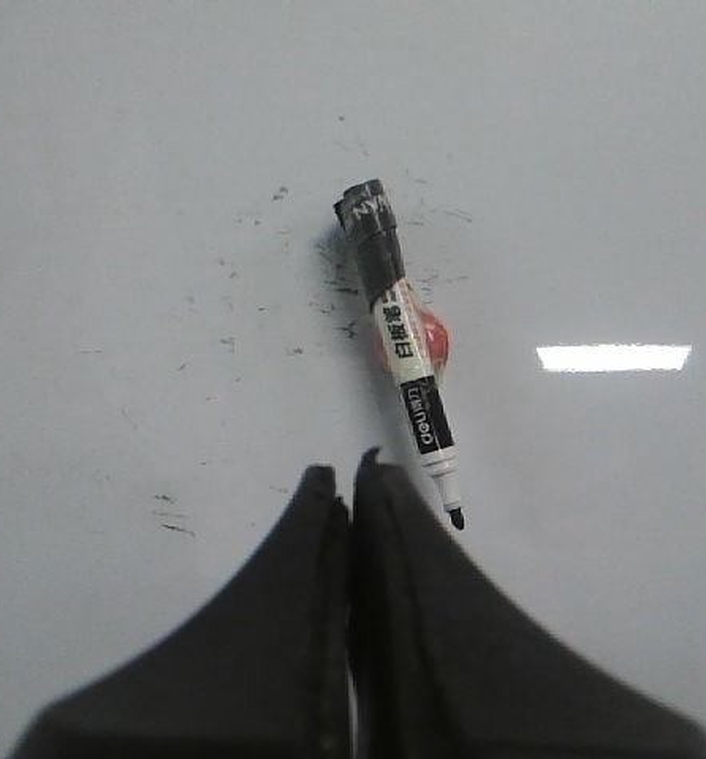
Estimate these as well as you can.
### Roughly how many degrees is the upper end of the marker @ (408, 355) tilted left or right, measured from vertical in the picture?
left by 17 deg

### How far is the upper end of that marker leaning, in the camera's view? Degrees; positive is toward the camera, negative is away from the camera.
-4

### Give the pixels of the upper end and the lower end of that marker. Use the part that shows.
(356, 185) and (461, 528)

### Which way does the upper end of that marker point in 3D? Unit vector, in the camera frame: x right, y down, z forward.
x=-0.28, y=-0.96, z=0.06

